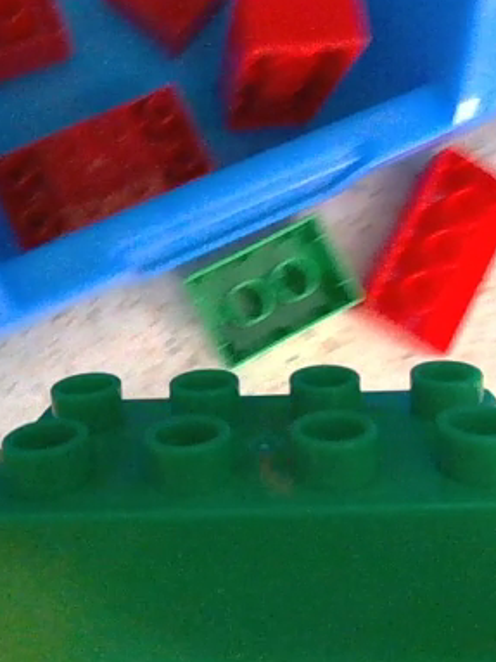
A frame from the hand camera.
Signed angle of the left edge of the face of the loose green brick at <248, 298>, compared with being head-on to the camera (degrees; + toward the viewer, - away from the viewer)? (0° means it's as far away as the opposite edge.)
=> 7
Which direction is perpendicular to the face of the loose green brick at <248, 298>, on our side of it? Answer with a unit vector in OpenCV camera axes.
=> [0.13, -0.03, -0.99]
